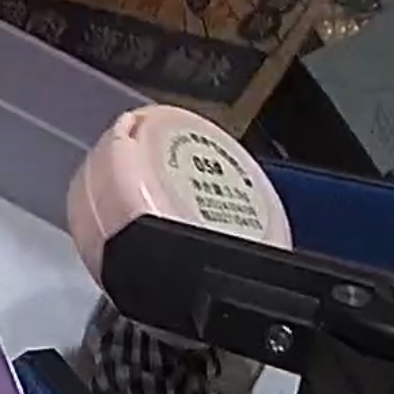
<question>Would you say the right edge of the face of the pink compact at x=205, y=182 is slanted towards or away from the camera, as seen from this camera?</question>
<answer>Away from the camera.</answer>
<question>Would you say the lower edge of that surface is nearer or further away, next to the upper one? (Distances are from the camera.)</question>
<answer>Nearer.</answer>
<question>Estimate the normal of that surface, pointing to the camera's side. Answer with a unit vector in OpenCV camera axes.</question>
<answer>x=0.62, y=-0.60, z=-0.51</answer>
